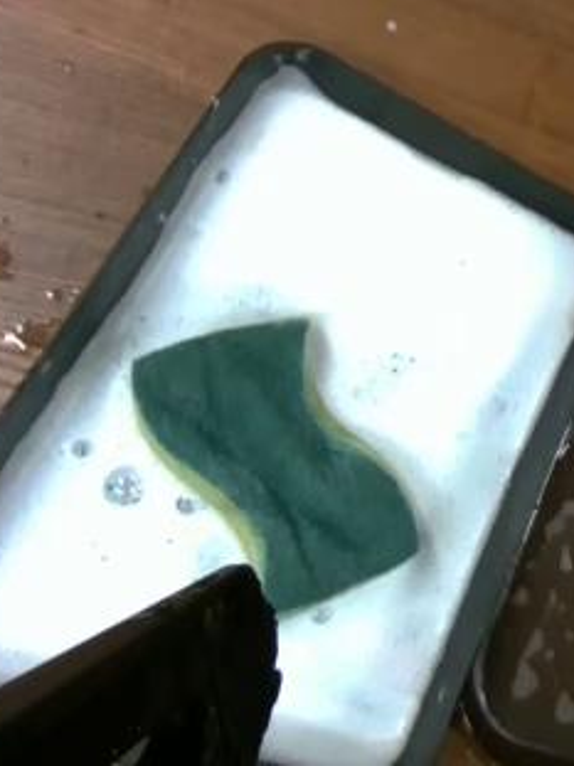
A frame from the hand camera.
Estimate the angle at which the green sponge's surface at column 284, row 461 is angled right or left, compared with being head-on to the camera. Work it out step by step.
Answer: Normal (right, down, forward): [0.05, -0.13, -0.99]
Result: right by 3°
